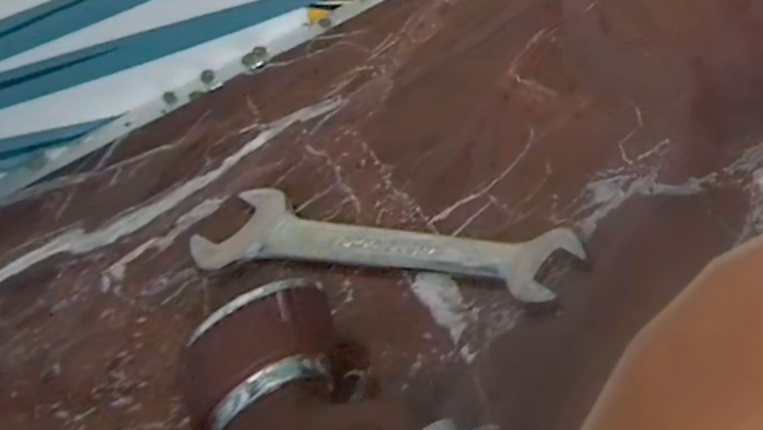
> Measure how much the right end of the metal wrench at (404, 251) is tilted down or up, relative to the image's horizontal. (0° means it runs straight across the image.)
8° down.
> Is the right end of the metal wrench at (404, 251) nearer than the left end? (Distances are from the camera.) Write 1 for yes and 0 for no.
1
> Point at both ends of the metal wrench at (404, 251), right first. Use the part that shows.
(581, 275) and (198, 223)
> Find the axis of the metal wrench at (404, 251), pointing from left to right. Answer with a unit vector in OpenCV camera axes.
x=0.79, y=0.22, z=-0.57
